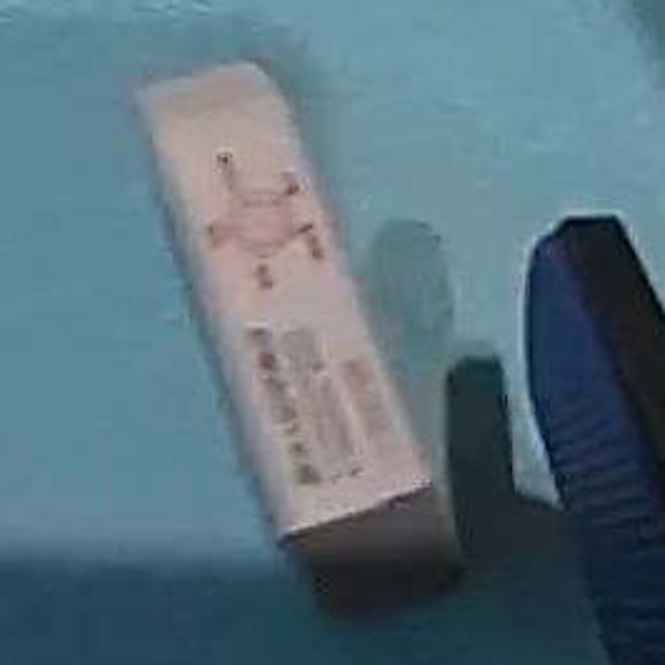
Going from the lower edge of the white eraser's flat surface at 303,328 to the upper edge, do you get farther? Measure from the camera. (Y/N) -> Y
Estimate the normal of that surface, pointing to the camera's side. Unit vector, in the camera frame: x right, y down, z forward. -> (0.07, -0.33, -0.94)
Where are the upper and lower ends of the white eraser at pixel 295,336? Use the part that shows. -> 200,64 and 392,605
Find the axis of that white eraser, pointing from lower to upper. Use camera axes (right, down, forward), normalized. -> (-0.33, -0.91, 0.26)
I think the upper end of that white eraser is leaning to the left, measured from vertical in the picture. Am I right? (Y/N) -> Y
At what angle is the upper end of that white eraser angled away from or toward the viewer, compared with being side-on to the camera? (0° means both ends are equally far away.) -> Away from the viewer by 16 deg
